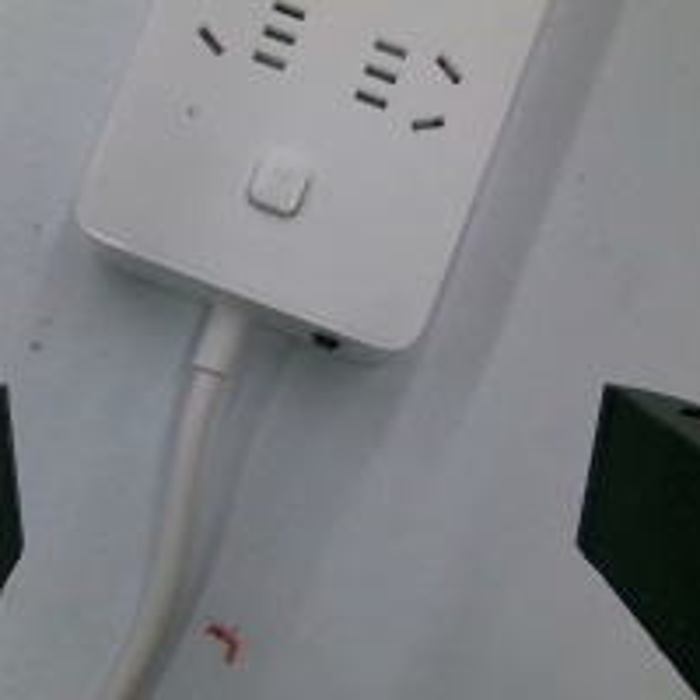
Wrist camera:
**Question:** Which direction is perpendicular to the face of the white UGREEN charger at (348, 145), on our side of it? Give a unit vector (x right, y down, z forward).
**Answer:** x=0.15, y=-0.11, z=-0.98

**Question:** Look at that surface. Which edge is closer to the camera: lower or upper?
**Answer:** The lower edge

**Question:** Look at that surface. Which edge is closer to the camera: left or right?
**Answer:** The left edge

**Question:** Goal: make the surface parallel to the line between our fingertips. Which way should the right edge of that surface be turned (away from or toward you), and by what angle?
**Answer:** 0°

